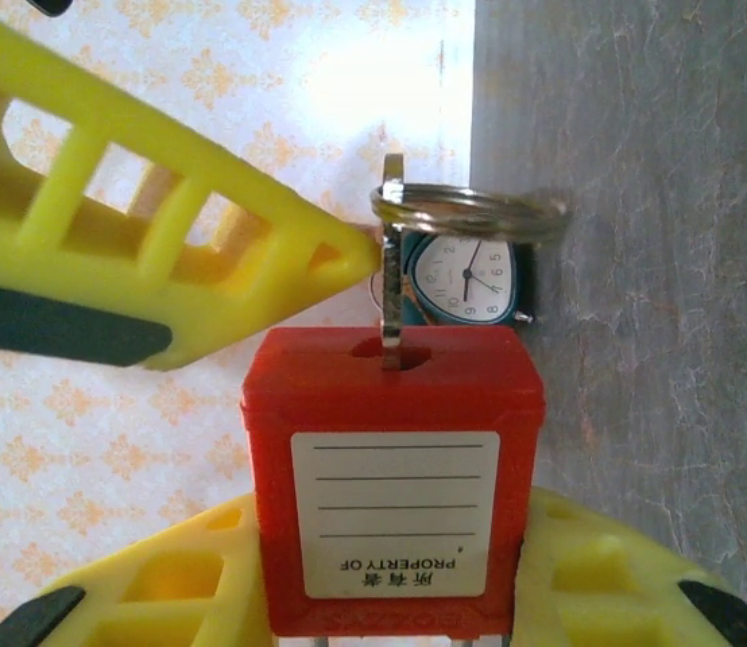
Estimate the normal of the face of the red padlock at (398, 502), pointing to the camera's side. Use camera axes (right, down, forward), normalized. x=-0.04, y=0.35, z=-0.94
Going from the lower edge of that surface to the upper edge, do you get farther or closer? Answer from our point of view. closer
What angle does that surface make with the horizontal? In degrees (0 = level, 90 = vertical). 86 degrees
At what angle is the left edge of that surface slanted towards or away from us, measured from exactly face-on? 0 degrees
